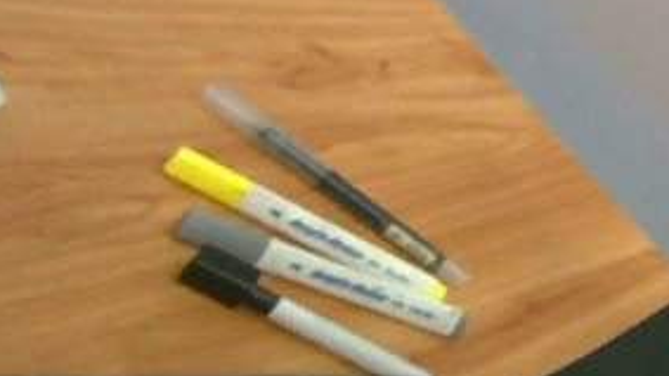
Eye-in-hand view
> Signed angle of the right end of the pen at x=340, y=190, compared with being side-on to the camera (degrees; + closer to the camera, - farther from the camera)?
4
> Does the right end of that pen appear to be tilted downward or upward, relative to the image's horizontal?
Down.
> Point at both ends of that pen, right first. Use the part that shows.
x=462, y=282 and x=206, y=89
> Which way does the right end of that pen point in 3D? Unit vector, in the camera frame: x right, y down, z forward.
x=0.75, y=0.65, z=-0.08
